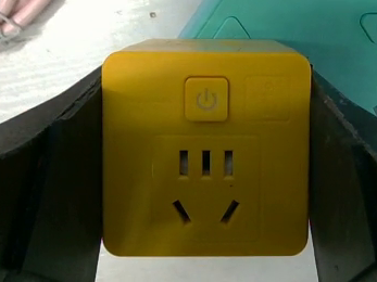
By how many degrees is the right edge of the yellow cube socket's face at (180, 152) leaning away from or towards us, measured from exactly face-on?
4° towards
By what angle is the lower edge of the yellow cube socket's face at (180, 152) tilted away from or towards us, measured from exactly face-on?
11° away
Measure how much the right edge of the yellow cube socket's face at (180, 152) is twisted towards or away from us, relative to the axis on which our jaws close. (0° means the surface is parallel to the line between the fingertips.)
3° away
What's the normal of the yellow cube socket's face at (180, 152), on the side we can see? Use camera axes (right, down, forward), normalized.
(-0.05, 0.17, -0.98)
